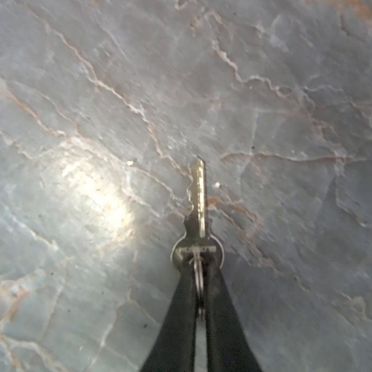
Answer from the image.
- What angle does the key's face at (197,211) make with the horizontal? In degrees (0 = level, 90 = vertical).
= 2 degrees
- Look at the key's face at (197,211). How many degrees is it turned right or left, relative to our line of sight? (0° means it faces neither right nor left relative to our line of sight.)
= 1 degree left
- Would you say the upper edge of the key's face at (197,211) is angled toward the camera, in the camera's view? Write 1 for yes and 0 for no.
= 1
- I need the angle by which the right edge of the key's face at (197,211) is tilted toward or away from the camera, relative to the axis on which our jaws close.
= 1 degree toward the camera
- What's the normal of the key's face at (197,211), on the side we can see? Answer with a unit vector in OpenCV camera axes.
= (-0.06, 0.19, -0.98)
